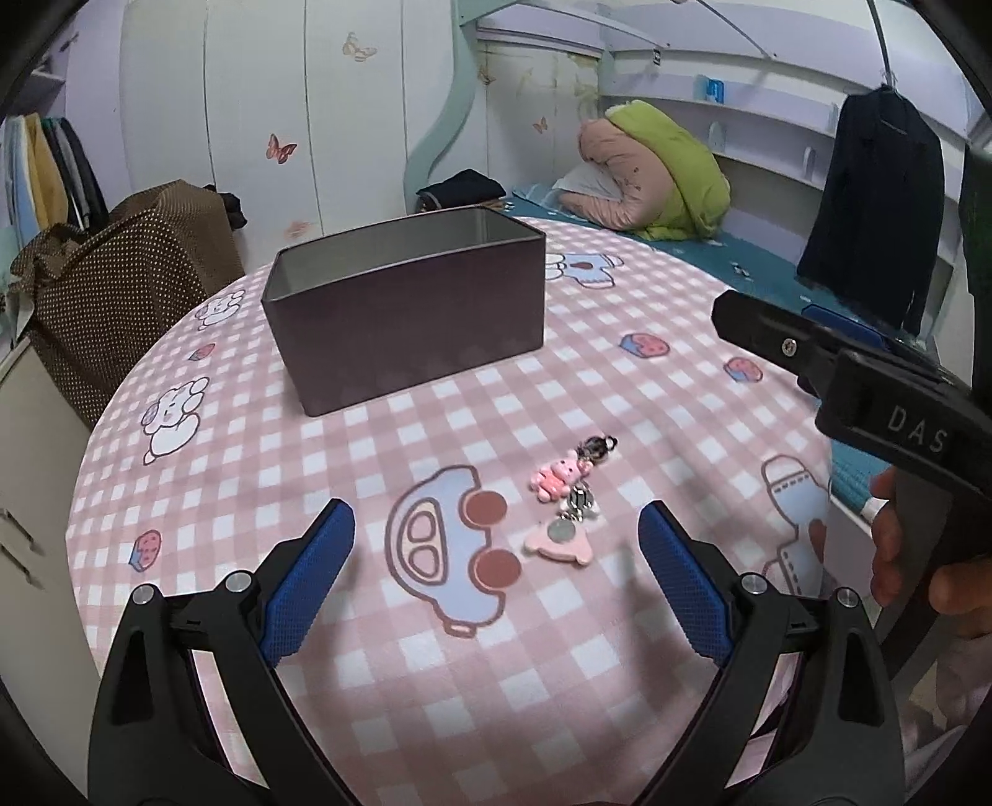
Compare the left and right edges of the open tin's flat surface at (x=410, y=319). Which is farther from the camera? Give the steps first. Normal (right, down, forward): (0.41, 0.59, -0.69)
Result: Right
